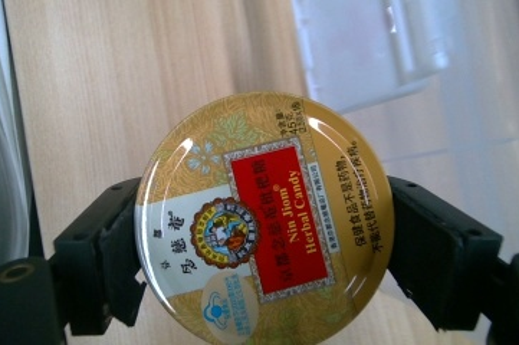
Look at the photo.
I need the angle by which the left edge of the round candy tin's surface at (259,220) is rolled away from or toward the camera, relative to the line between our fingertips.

Toward by 3 deg

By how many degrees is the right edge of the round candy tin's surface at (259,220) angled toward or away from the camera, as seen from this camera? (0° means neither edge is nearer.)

Away by 8 deg

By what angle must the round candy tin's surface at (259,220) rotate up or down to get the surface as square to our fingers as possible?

Turn it down by 20 deg

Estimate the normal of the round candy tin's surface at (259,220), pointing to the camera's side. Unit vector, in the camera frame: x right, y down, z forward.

x=0.13, y=-0.04, z=-0.99

